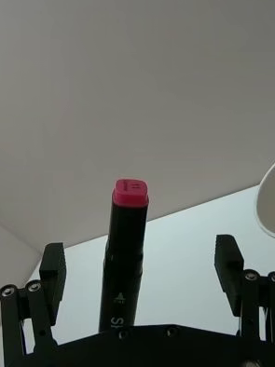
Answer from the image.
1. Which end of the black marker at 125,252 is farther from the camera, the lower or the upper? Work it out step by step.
Ends: upper 134,179; lower 116,333
Axis, lower to upper (right, down, forward): (0.11, -0.91, -0.41)
Result: Lower
